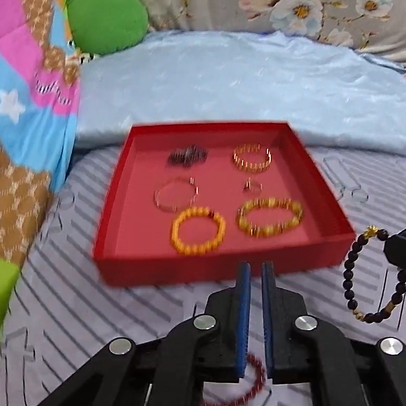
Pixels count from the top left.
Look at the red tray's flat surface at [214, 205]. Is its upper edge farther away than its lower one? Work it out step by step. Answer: Normal (right, down, forward): x=-0.03, y=-0.73, z=-0.68
Result: Yes
